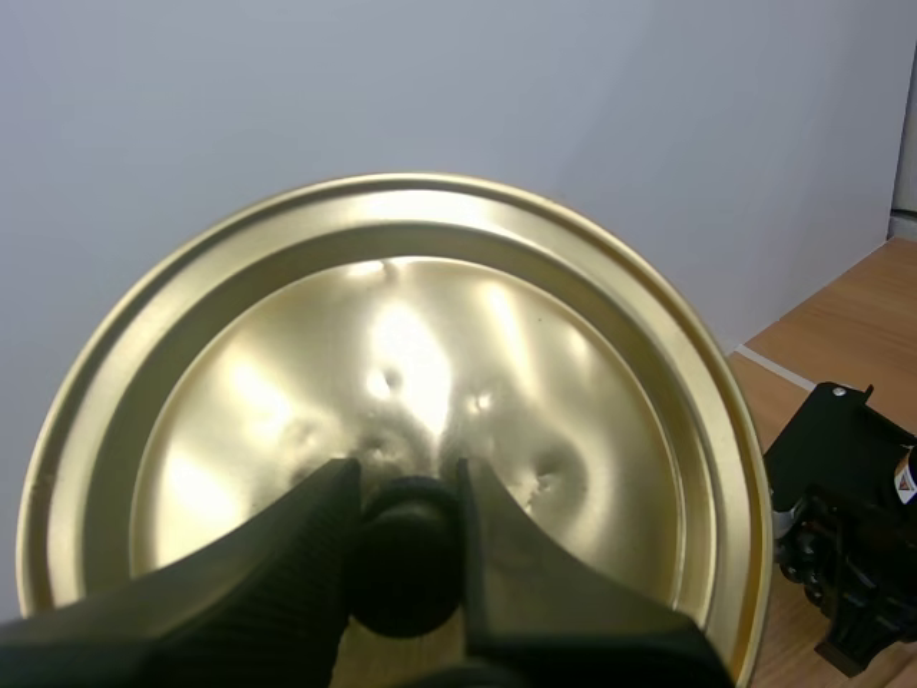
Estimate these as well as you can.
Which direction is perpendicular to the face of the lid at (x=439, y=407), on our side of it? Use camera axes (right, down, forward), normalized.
x=0.01, y=-0.08, z=-1.00
